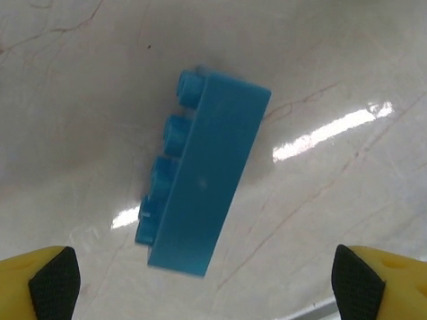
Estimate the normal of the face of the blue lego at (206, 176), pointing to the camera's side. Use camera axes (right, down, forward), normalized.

[0.15, 0.33, -0.93]

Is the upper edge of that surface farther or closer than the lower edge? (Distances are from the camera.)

closer

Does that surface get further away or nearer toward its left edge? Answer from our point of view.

nearer

